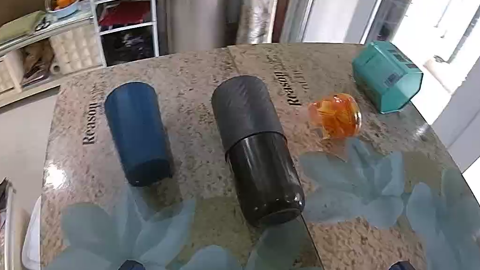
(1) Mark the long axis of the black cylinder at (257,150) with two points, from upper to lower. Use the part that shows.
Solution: (235,77) and (279,224)
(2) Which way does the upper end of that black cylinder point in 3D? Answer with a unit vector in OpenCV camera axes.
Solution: x=-0.22, y=-0.83, z=0.52
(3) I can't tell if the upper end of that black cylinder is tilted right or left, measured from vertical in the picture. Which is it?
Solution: left
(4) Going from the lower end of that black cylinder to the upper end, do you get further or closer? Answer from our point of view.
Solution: further
